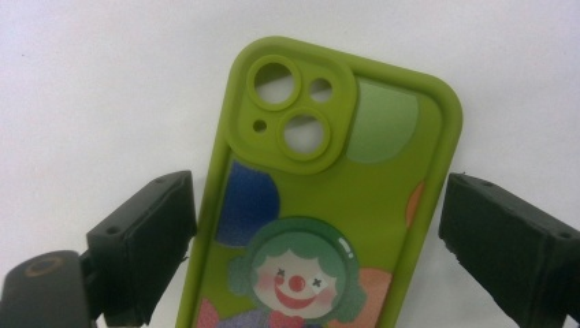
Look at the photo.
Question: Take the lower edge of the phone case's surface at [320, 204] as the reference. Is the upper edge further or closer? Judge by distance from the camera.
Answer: closer

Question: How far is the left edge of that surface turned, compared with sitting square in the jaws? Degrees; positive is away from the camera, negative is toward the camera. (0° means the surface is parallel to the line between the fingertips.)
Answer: 3

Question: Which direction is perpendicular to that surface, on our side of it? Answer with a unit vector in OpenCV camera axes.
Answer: (-0.04, 0.14, -0.99)

